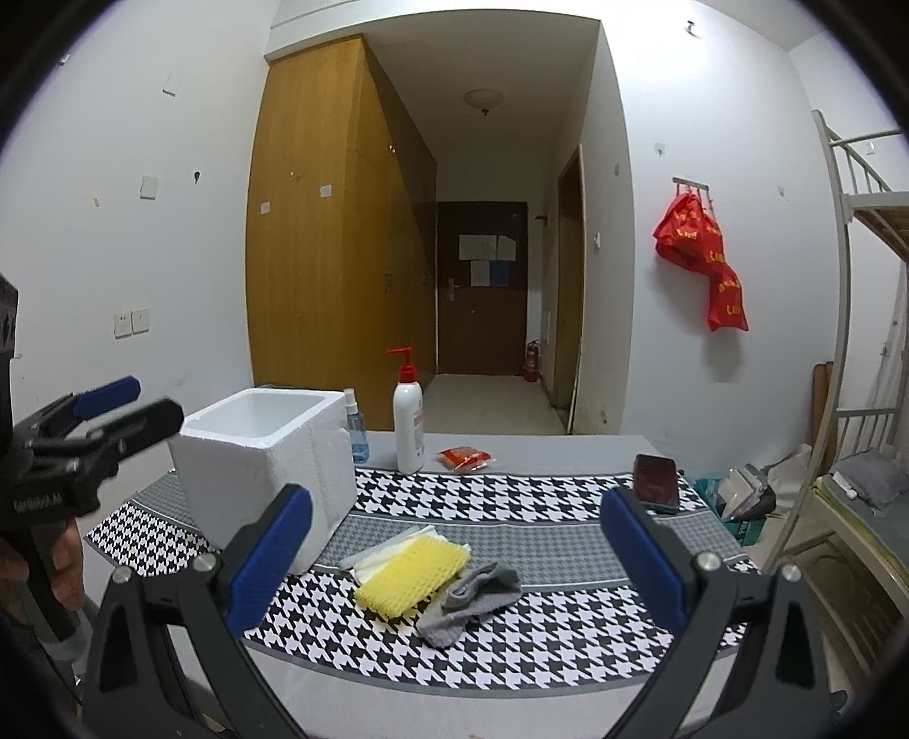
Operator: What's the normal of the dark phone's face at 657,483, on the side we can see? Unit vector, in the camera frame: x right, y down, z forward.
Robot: (-0.02, -0.97, -0.25)
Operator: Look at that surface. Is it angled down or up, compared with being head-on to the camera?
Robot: Up.
